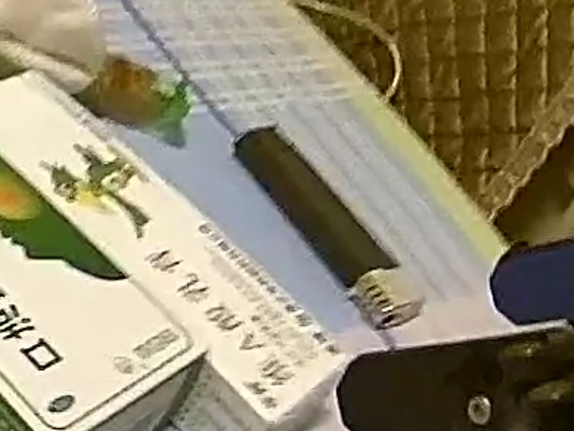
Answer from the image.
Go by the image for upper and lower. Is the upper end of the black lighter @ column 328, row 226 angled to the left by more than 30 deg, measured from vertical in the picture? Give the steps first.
Ends: upper column 245, row 130; lower column 407, row 324
Result: yep
